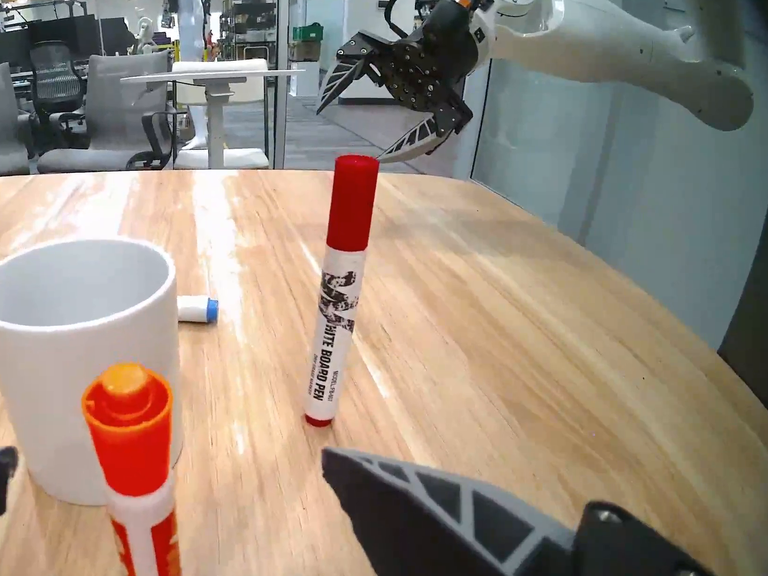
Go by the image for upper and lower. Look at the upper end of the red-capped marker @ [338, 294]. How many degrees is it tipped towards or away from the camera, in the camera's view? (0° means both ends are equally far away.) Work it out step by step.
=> Ends: upper [357, 155]; lower [317, 426]
Axis, lower to upper (right, down, forward): [0.16, -0.90, -0.41]
Result: Towards by 28 deg
